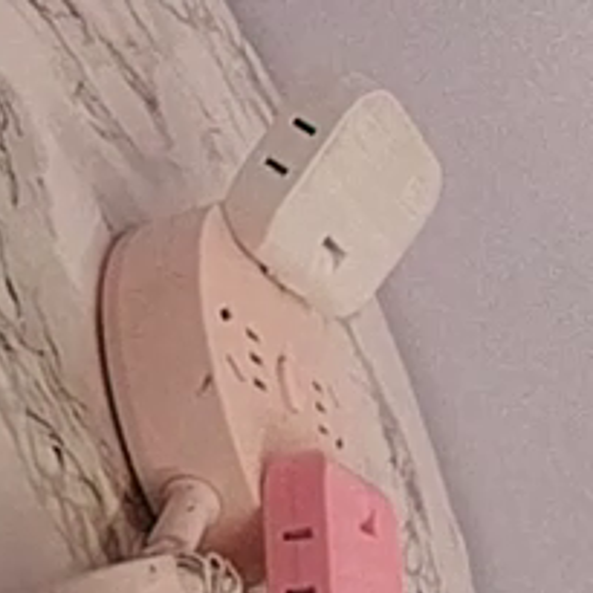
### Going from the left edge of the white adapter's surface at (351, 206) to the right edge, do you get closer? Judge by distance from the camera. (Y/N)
N

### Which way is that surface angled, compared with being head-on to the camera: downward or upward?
Down

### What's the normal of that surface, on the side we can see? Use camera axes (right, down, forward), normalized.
x=0.65, y=0.56, z=-0.51

